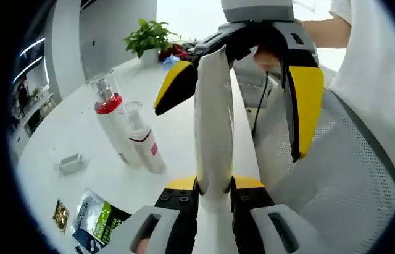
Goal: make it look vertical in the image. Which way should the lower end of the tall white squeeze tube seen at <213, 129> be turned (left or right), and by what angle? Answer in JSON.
{"turn": "left", "degrees": 2}
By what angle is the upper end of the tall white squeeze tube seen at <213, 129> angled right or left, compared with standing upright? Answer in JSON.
{"direction": "left", "degrees": 7}
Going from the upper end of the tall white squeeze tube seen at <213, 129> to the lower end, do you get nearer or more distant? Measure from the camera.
More distant.
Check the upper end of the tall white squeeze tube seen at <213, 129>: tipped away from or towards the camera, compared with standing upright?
Away.
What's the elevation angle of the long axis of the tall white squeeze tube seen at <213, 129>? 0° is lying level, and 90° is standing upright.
69°.
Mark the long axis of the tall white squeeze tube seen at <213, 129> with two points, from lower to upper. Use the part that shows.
<216, 211> and <210, 46>
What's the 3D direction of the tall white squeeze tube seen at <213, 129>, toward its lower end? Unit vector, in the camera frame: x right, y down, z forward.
x=0.07, y=0.94, z=0.33
